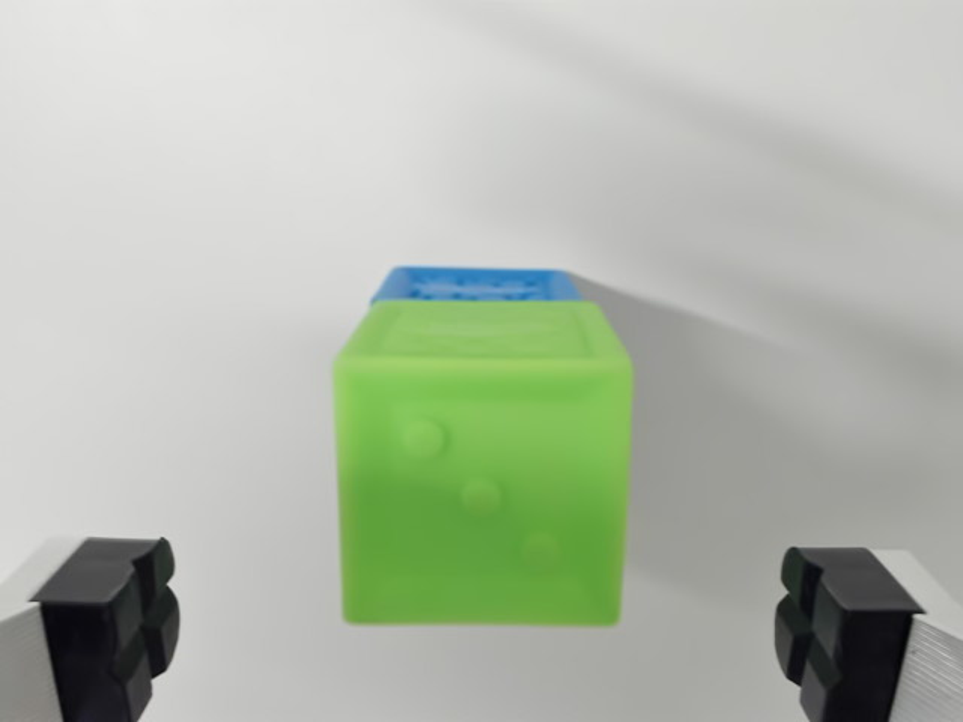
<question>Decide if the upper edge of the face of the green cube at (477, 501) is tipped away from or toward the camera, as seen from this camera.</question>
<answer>Toward</answer>
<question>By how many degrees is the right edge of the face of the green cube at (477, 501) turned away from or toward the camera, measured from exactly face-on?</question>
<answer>1 degree toward</answer>
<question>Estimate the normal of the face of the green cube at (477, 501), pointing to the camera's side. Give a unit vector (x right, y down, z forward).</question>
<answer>x=-0.01, y=0.26, z=-0.97</answer>
